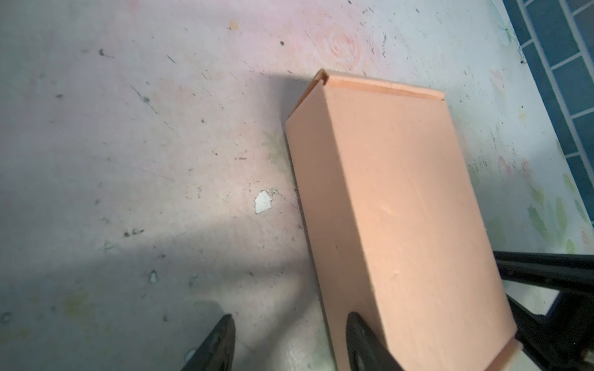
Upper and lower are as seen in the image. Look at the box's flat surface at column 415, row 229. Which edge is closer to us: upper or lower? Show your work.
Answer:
Normal (right, down, forward): [0.47, -0.29, -0.83]
Result: Lower
